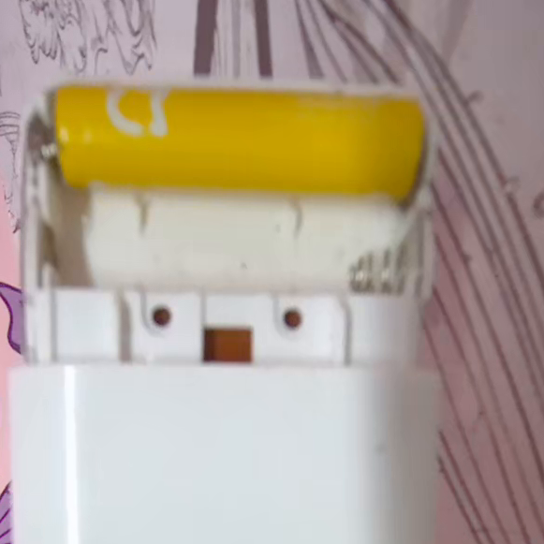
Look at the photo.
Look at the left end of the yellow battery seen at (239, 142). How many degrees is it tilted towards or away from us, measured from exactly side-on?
3° towards us
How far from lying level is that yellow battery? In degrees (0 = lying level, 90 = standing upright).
61°
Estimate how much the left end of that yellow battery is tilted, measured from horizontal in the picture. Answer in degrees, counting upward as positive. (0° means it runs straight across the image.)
4
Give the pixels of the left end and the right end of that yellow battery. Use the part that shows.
(54, 130) and (423, 155)
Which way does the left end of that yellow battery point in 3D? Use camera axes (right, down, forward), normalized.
x=-0.99, y=-0.07, z=-0.10
